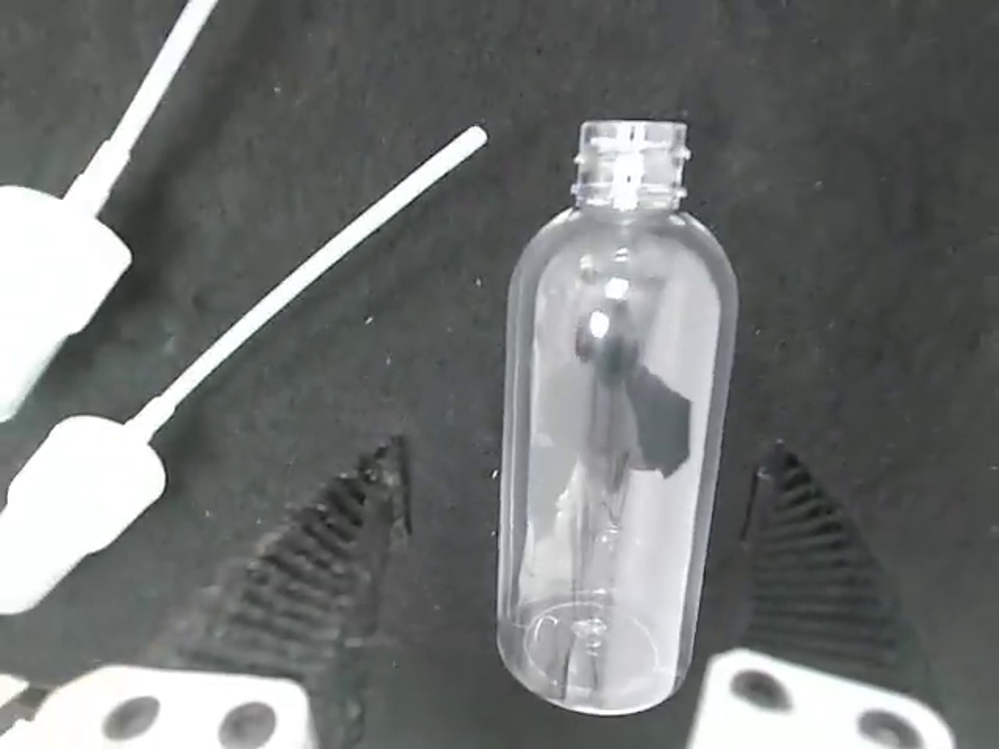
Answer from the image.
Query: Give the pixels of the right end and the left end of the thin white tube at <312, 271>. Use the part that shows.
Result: <480, 126> and <132, 425>
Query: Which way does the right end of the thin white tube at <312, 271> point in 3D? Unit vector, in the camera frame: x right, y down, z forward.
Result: [0.77, -0.64, -0.07]
